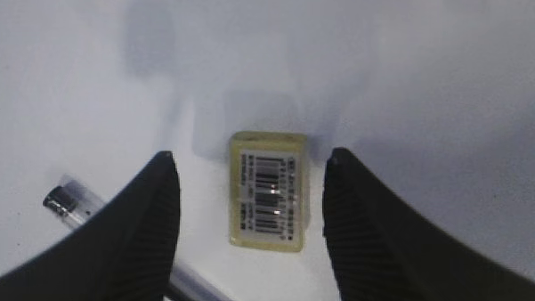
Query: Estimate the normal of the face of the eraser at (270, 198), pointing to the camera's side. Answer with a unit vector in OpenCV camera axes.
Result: (-0.19, 0.23, -0.95)
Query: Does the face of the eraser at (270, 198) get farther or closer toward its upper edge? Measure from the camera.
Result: closer
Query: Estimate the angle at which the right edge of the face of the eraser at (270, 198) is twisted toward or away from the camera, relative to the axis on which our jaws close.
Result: 15 deg toward
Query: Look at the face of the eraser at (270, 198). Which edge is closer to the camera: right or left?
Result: right
